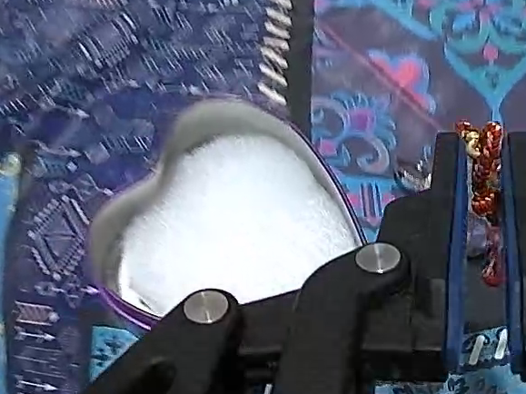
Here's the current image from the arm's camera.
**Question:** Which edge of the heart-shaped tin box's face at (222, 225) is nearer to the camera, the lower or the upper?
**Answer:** The lower edge

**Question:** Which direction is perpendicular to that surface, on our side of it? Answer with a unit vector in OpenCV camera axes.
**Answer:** [-0.04, -0.50, -0.86]

